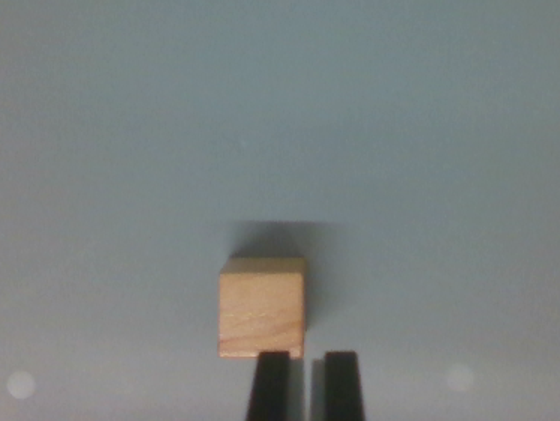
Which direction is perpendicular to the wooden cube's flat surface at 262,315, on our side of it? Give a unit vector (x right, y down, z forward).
[-0.05, 0.16, -0.99]
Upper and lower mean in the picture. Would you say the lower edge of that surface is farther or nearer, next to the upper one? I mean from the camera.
farther
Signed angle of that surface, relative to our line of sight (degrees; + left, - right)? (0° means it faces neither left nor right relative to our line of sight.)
4
